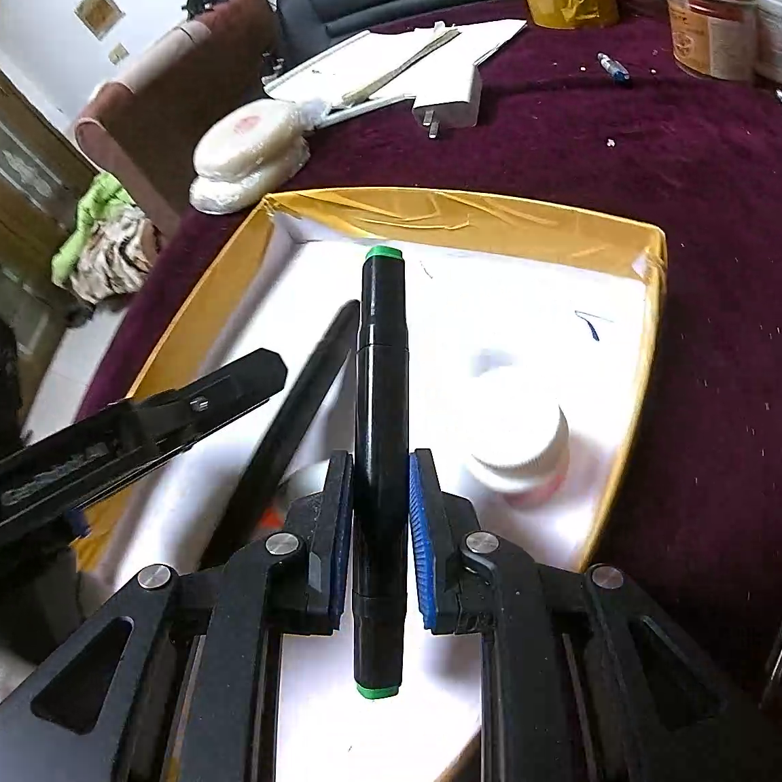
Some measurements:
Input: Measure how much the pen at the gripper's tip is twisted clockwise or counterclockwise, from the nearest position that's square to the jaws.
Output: clockwise by 1°
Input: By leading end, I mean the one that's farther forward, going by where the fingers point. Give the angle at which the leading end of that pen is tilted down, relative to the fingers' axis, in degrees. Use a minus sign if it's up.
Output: -56
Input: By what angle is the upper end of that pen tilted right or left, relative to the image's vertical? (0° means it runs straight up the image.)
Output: right by 1°
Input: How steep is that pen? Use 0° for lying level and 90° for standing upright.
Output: 10°
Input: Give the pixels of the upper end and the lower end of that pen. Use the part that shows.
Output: (x=385, y=245) and (x=377, y=698)
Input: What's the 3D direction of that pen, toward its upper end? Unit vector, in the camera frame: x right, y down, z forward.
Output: [0.01, -0.97, 0.25]
